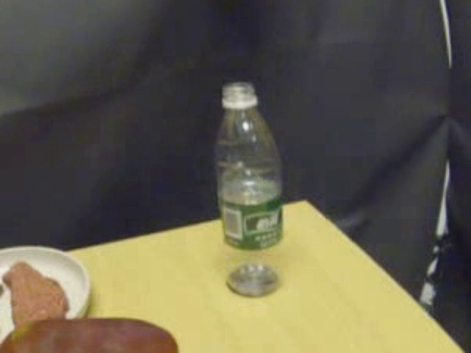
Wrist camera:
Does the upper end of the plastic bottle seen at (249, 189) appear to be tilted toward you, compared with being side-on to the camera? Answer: Yes
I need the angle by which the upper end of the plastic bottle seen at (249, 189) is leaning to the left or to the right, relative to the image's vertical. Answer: 5° left
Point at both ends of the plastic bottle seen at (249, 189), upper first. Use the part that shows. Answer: (235, 83) and (254, 296)
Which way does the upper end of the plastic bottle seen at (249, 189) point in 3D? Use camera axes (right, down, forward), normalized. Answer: [-0.08, -0.97, -0.22]
